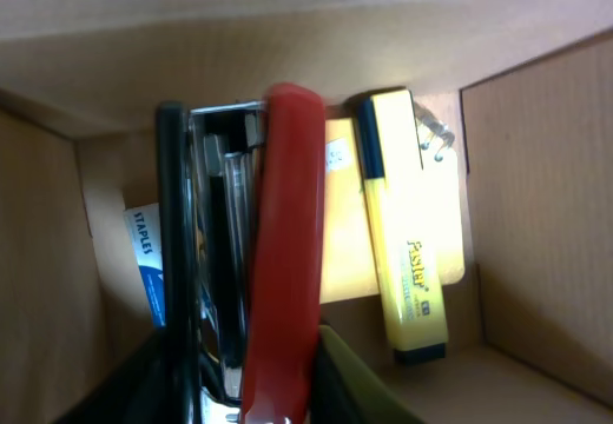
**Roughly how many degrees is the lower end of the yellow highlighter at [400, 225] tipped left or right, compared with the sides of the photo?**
Right by 9°.

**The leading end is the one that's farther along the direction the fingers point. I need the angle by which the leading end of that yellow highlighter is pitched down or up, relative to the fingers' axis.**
Up by 69°.

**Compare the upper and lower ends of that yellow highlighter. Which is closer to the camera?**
Upper.

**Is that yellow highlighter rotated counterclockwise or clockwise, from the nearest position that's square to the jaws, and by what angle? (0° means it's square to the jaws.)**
Counterclockwise by 12°.

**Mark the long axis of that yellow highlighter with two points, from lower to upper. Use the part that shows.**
[421, 364] and [380, 93]

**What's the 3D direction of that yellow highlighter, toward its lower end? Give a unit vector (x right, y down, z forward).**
[0.17, 0.98, 0.12]

